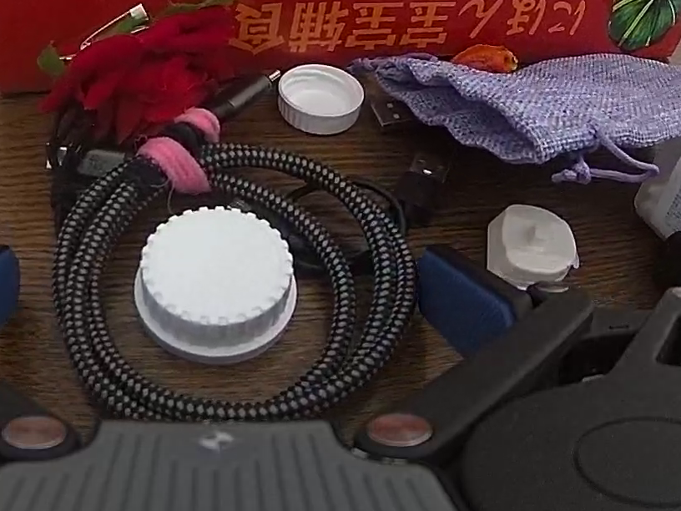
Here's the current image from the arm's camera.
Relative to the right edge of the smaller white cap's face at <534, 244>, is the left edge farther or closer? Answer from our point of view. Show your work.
Normal (right, down, forward): x=0.17, y=-0.66, z=-0.74
Result: Closer
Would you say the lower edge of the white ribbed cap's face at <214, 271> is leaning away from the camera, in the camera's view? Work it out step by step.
Normal (right, down, forward): x=0.18, y=-0.59, z=-0.79
Result: Nope
